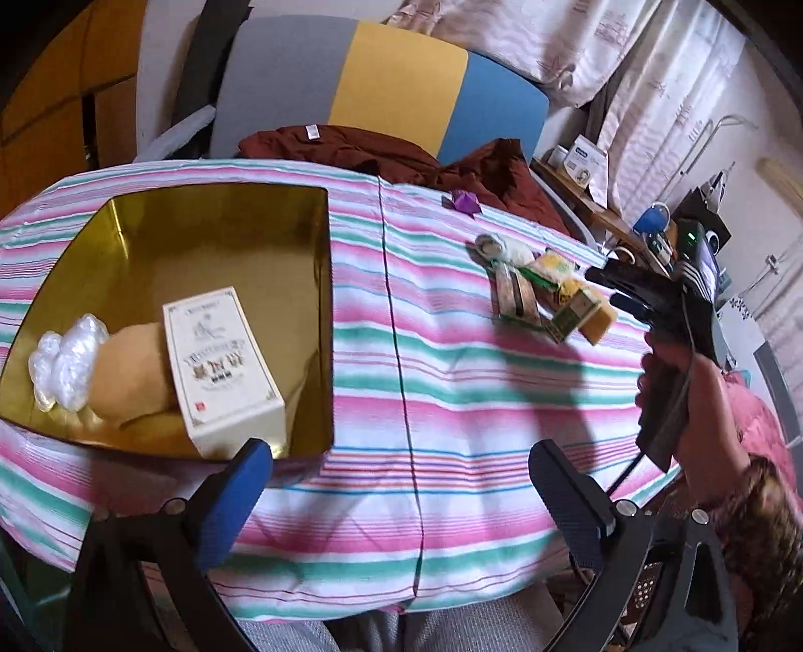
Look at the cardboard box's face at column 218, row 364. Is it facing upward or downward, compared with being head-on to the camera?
Upward.
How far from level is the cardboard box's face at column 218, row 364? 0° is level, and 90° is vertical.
6 degrees.
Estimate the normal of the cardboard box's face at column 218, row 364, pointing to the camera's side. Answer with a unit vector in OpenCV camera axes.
[0.30, -0.70, -0.65]
